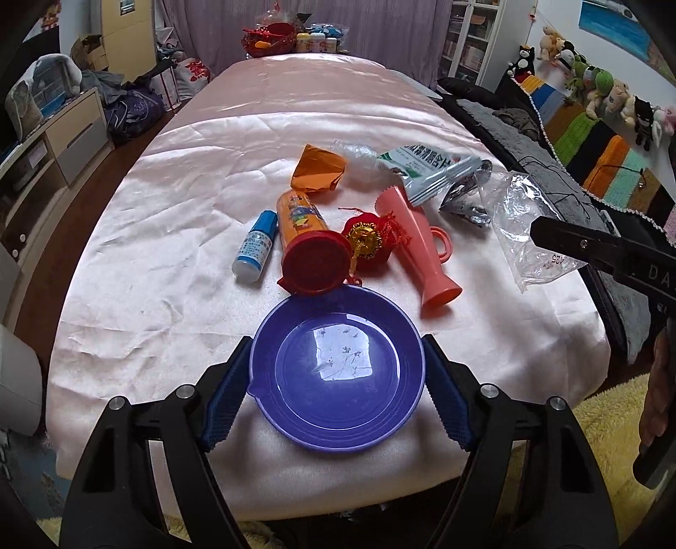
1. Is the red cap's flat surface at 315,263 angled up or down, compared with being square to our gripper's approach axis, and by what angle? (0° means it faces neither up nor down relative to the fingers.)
Down by 9°.
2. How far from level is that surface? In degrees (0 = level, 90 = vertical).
59°.
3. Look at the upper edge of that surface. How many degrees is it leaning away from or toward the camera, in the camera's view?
Toward by 22°.
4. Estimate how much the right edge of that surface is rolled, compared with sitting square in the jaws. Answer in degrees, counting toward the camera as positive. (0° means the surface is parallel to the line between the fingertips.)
-7
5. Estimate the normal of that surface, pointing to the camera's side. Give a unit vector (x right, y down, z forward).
(0.14, 0.42, -0.90)
